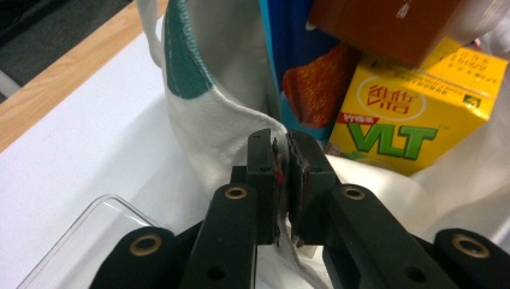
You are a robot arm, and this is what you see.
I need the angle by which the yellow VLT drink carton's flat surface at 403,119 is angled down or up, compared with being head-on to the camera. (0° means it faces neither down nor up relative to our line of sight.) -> Down by 47 deg.
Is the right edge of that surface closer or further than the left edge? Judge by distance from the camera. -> Closer.
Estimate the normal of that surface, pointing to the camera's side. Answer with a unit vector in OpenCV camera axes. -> (-0.53, 0.76, -0.38)
